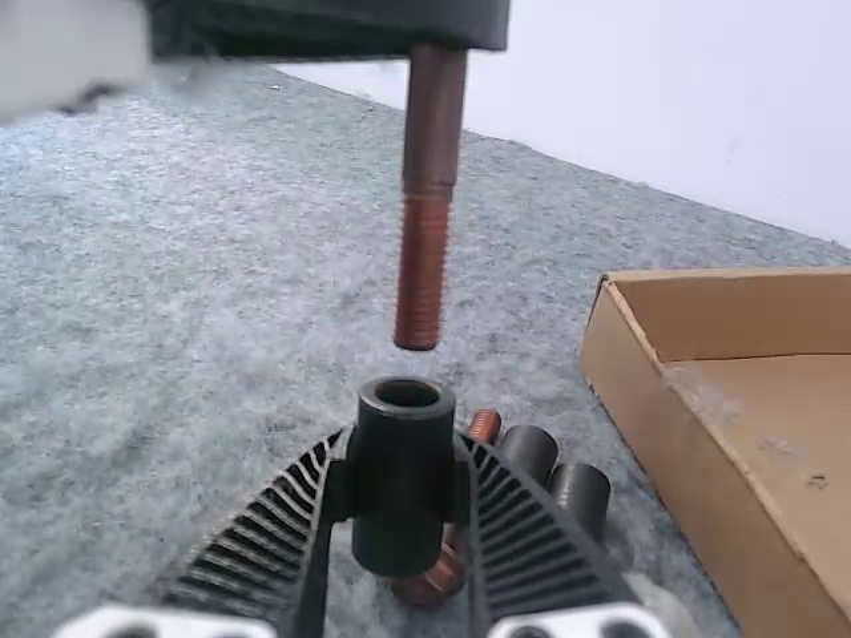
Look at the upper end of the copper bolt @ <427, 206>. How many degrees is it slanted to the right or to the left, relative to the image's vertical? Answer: 4° right
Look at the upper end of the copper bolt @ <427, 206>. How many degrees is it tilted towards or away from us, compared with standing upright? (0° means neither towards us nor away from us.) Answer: 19° away
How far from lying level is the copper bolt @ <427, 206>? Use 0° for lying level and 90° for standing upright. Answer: 71°
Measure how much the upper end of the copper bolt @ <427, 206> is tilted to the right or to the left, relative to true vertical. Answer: 1° left
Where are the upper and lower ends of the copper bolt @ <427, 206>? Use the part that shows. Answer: <439, 46> and <416, 350>
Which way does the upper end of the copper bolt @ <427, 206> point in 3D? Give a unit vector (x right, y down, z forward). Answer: [0.07, -0.97, -0.23]
